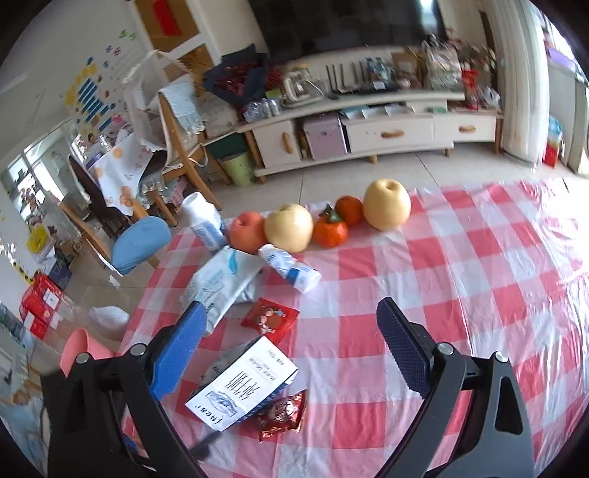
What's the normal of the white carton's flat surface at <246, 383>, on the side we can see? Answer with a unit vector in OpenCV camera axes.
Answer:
[0.15, -0.31, -0.94]
